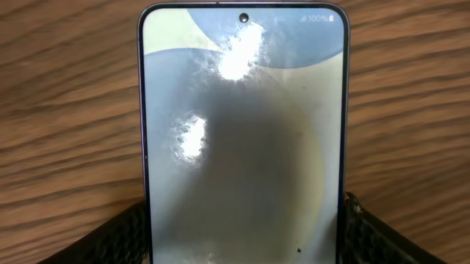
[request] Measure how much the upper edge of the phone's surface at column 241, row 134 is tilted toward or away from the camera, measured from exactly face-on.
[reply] toward by 5°
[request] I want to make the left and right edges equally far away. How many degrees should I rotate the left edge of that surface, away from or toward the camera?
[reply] turn it away from the camera by 1°
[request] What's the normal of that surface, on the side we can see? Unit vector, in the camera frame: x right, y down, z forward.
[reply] x=0.00, y=0.08, z=-1.00
